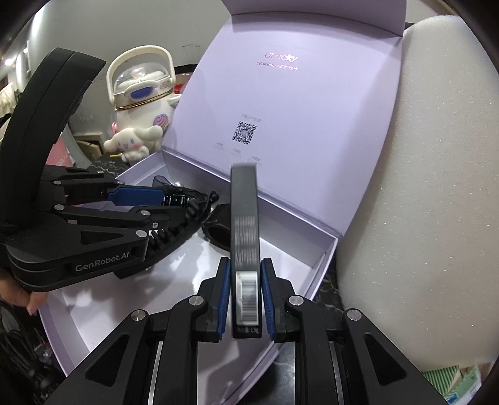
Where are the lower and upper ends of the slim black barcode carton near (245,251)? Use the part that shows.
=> (248,338) and (242,164)
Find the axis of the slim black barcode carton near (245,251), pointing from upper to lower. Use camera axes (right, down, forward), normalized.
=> x=0.04, y=0.82, z=-0.58
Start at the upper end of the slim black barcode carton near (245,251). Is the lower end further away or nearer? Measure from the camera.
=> nearer
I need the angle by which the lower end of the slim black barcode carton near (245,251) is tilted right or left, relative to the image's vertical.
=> right by 2 degrees
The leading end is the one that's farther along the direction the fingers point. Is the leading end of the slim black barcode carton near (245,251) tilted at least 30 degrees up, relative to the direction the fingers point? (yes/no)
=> yes
